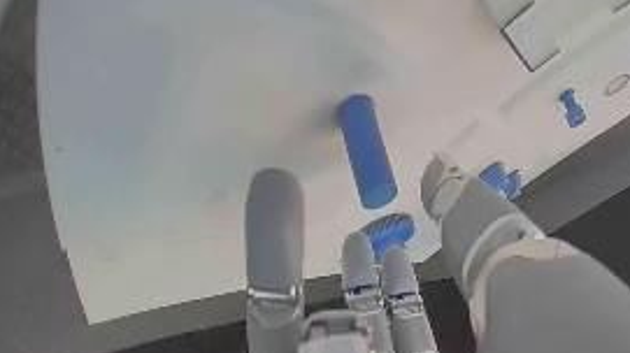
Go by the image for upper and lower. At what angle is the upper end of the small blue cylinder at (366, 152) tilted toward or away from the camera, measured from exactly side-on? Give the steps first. Ends: upper (353, 95); lower (381, 207)
Axis, lower to upper (right, down, forward): [-0.21, -0.82, 0.53]
Result: away by 34°
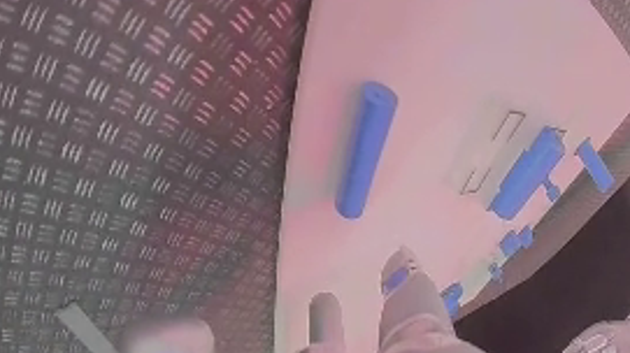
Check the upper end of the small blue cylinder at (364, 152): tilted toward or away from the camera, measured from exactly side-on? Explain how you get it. Ends: upper (383, 85); lower (347, 218)
Axis, lower to upper (right, down, forward): [0.14, -0.77, -0.63]
Result: toward
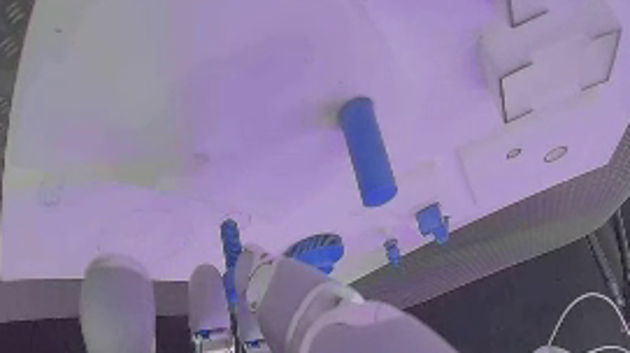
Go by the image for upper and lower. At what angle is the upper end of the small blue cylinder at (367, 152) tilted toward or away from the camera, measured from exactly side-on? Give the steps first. Ends: upper (350, 100); lower (383, 203)
Axis, lower to upper (right, down, forward): [-0.25, -0.80, 0.55]
Result: away by 34°
